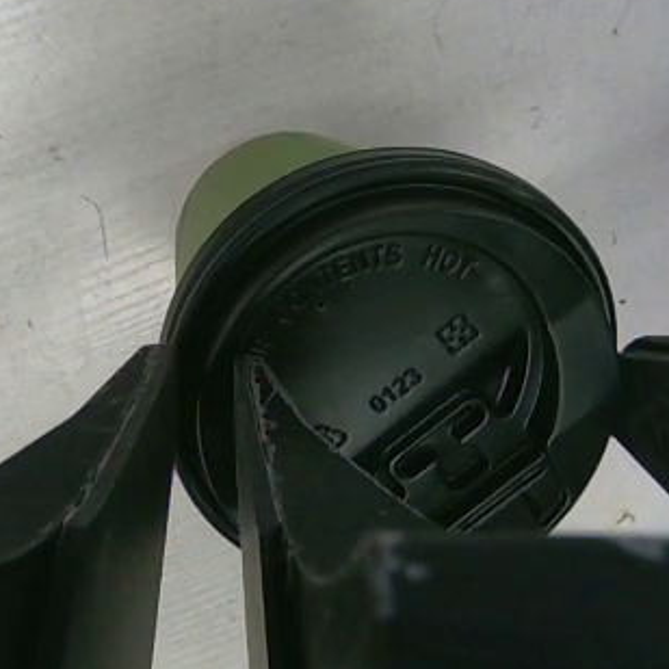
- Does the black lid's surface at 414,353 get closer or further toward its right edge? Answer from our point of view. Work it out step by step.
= Normal (right, down, forward): (0.25, 0.30, -0.92)
Result: further
